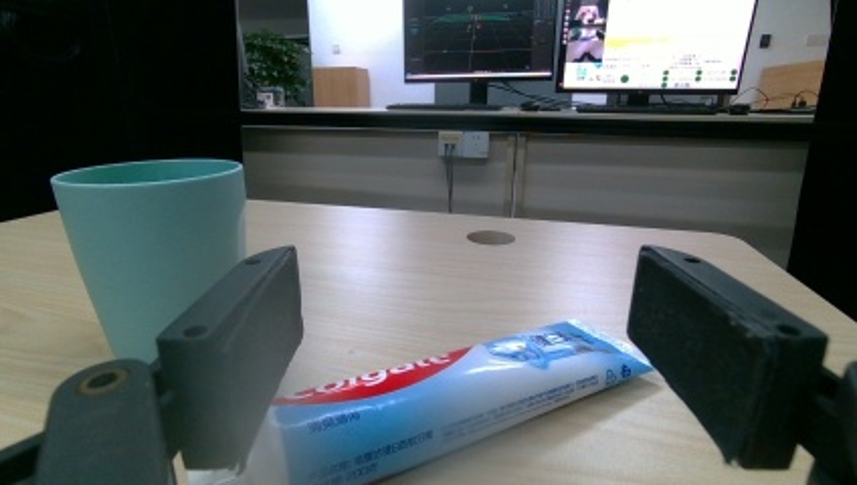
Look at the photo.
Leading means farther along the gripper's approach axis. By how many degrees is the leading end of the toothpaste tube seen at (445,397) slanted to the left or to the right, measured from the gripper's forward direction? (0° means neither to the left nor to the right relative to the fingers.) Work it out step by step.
Ends: right (637,334); left (243,462)
Axis, left to right (right, down, forward): [0.84, -0.08, 0.53]
Fingers: [-0.01, -0.31, 0.95]
Result: 58° to the right
